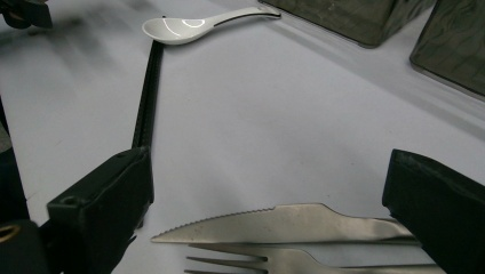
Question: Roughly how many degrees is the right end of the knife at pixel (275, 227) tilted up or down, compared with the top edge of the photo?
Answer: 2 deg up

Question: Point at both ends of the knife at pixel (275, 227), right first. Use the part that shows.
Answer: (412, 223) and (152, 231)

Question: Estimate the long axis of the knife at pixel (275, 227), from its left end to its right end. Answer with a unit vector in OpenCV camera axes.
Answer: [0.99, -0.08, -0.14]

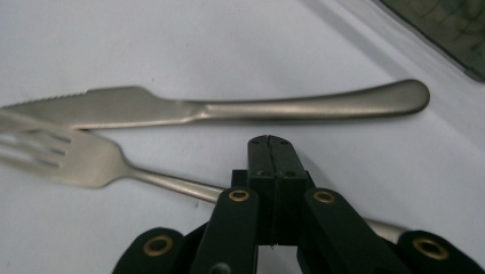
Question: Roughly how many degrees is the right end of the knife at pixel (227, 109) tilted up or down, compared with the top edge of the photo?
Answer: 1 deg up

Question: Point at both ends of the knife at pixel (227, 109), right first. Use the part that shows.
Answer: (428, 106) and (5, 112)

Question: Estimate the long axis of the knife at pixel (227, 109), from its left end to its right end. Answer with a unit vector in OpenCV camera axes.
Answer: [1.00, -0.01, -0.01]

